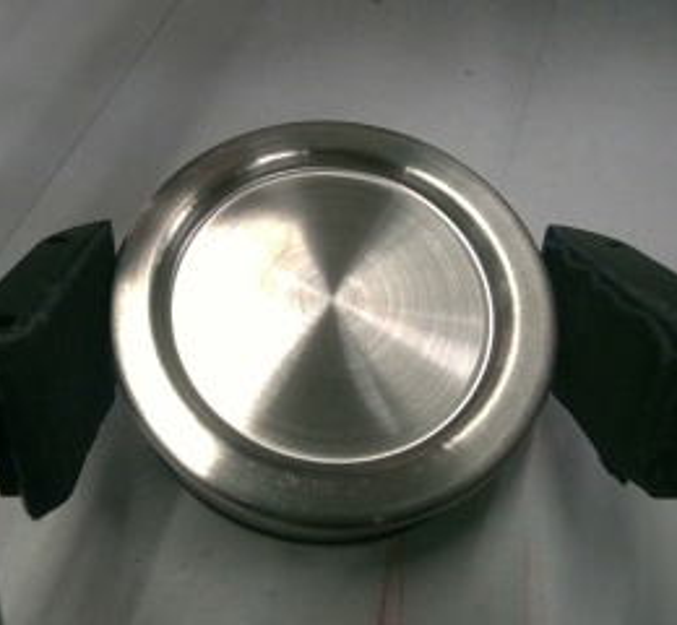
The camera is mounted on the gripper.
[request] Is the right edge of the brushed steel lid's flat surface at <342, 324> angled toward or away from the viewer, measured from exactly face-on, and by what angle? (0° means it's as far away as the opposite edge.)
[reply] 7° away
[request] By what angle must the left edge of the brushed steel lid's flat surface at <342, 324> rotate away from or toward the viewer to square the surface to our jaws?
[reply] Turn it 1° away from the viewer
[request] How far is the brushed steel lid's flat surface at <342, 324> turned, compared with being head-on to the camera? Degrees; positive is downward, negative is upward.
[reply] -21
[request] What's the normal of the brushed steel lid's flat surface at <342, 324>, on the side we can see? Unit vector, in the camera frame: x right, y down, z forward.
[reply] x=0.10, y=-0.38, z=-0.92
